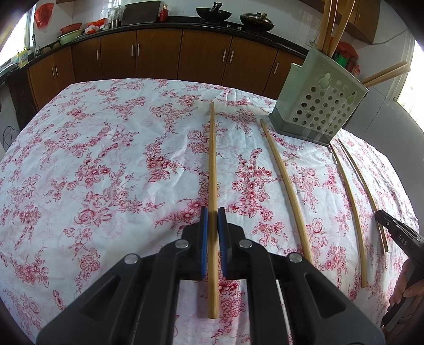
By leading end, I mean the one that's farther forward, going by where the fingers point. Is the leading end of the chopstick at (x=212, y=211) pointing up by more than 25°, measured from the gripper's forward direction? Yes
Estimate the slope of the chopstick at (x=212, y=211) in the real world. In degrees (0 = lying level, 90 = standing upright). 0°
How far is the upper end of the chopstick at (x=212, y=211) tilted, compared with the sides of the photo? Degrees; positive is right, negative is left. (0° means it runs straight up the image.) 0
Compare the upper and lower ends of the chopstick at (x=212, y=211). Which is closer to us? Lower
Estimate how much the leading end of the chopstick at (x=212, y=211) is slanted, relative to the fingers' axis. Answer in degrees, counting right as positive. 0
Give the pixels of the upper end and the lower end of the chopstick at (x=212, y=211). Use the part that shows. (x=211, y=101) and (x=213, y=318)
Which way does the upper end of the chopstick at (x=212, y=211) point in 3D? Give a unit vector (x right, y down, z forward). x=0.00, y=-0.78, z=0.63
